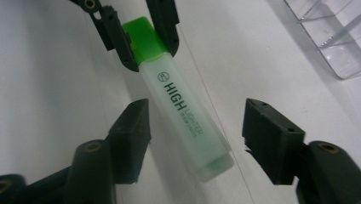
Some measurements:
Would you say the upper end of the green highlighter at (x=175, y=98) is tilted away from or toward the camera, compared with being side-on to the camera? away
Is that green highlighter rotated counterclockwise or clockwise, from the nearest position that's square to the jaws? counterclockwise
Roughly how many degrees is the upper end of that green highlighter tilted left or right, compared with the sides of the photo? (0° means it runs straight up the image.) left by 29°
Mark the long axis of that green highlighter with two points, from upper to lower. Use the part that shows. (x=132, y=20) and (x=217, y=175)
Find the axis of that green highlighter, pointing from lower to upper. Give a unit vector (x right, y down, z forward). x=-0.45, y=-0.81, z=0.37
